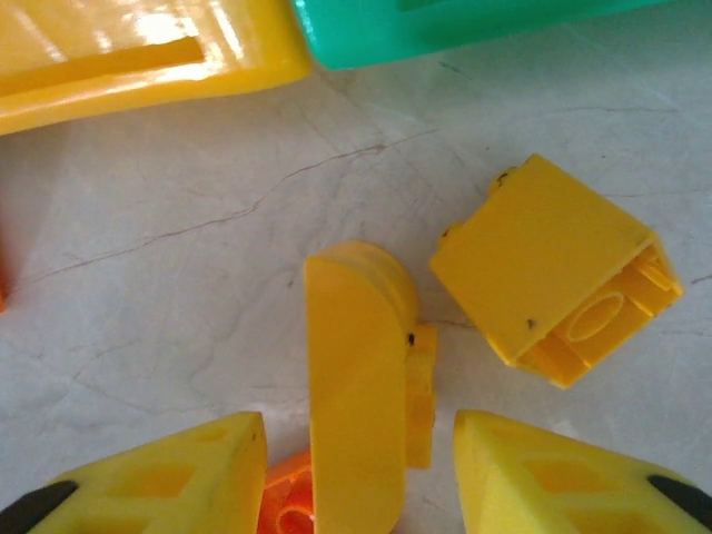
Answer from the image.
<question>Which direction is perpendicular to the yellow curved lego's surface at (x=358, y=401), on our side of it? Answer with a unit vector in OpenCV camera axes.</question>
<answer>[-0.22, 0.16, -0.96]</answer>
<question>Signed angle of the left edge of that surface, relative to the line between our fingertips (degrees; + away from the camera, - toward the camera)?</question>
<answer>13</answer>
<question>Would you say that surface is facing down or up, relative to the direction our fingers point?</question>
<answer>up</answer>
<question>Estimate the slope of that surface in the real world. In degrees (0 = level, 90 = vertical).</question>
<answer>1 degree</answer>
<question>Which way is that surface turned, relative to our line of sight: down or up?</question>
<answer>down</answer>
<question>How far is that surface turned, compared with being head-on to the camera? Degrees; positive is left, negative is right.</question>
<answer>14</answer>
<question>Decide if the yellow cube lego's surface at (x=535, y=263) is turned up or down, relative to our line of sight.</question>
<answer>up</answer>
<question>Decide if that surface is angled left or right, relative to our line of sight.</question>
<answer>left</answer>
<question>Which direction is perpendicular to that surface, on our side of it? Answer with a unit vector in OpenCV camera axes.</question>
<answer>[-0.65, -0.35, -0.67]</answer>
